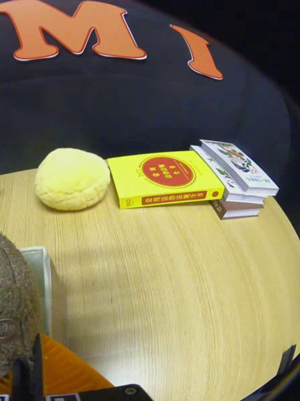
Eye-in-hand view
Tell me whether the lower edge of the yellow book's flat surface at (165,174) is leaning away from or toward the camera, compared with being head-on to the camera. Toward the camera
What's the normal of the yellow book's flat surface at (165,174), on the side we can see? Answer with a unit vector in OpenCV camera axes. x=0.03, y=-0.70, z=-0.71
